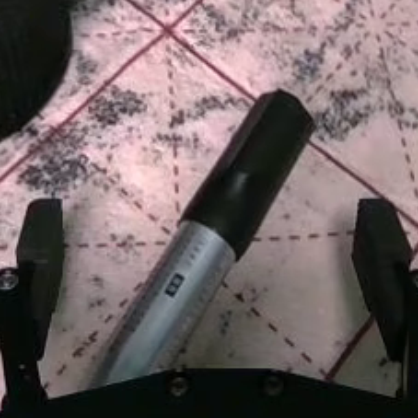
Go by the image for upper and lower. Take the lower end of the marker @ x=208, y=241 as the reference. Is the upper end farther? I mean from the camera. Yep.
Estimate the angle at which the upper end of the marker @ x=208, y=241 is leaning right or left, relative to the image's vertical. Right by 32 degrees.
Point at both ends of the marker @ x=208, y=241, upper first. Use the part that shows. x=296, y=98 and x=110, y=399
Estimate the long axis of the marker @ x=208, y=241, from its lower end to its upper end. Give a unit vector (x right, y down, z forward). x=0.53, y=-0.80, z=0.28
